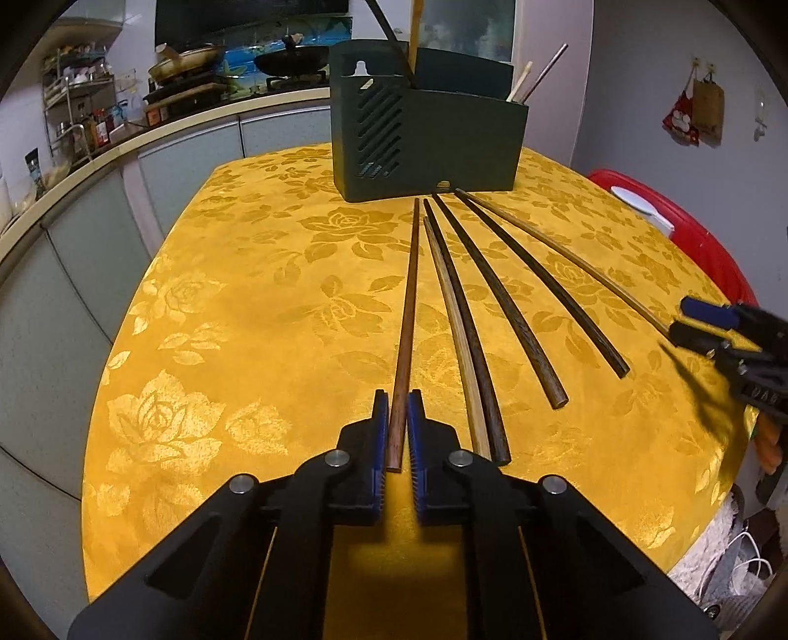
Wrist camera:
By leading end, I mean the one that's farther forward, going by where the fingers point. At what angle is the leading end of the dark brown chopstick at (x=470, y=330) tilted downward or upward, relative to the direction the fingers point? 31° upward
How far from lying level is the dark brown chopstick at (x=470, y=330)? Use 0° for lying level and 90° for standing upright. 1°
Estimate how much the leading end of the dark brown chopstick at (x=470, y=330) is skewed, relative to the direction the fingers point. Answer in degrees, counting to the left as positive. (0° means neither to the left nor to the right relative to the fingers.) 3
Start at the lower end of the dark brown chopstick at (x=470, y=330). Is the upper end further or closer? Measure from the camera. further
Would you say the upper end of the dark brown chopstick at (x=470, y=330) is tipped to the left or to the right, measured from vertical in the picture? to the left
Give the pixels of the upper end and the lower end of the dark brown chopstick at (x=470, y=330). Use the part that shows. (x=425, y=199) and (x=504, y=464)
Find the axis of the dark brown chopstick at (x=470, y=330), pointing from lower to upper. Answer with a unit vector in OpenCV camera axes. [-0.05, -0.70, 0.71]
